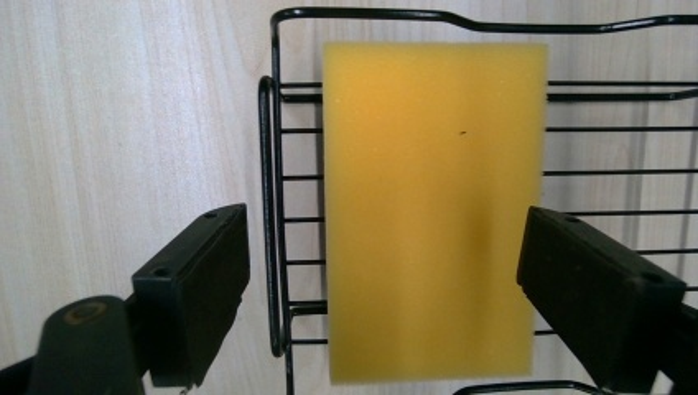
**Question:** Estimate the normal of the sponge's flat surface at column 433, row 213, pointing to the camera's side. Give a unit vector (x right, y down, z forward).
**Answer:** (0.04, 0.14, -0.99)

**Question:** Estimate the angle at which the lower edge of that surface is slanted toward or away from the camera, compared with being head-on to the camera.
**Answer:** 11 degrees away from the camera

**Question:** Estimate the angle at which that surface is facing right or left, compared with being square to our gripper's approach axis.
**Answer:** 2 degrees right

